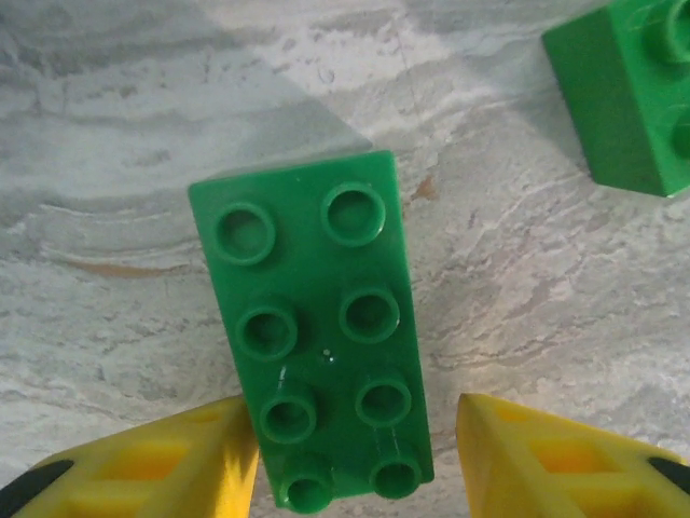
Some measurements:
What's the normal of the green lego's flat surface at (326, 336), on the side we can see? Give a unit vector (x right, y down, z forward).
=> [0.05, 0.27, -0.96]
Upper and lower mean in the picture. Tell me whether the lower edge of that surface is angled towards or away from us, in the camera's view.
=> away
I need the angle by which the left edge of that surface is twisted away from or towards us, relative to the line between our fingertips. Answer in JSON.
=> {"direction": "towards", "degrees": 4}
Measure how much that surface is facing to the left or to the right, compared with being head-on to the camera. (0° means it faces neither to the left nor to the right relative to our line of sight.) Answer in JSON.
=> {"direction": "right", "degrees": 1}
